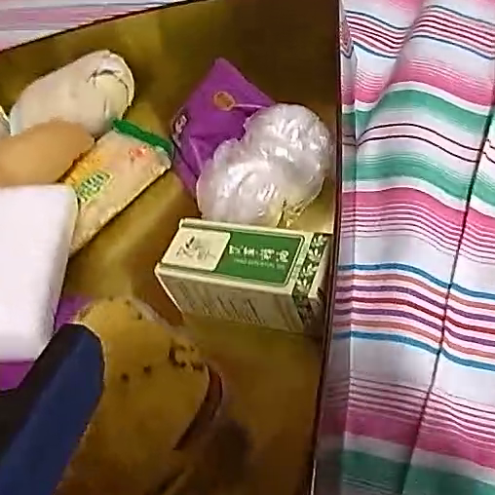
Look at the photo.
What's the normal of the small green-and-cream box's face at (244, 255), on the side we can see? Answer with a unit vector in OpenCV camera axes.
[-0.31, -0.55, -0.78]
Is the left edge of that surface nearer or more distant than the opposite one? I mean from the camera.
more distant
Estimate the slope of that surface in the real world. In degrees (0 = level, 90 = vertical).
1 degree
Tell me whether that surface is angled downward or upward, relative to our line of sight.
upward
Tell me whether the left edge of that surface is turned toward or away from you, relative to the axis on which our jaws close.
away from me
